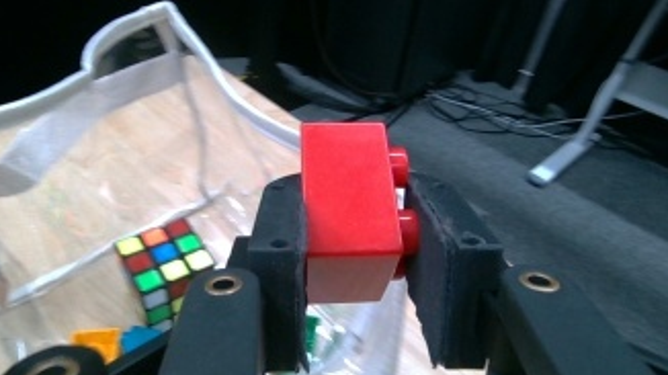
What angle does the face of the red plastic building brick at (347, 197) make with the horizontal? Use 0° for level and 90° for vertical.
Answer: 18°.
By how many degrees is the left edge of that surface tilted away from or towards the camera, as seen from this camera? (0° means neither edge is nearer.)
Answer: Towards by 4°.
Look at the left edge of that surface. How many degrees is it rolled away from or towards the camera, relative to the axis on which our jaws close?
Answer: 0°.
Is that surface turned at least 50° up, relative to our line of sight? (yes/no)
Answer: No.
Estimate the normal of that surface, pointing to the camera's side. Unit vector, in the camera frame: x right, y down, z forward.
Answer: x=0.04, y=-0.51, z=-0.86
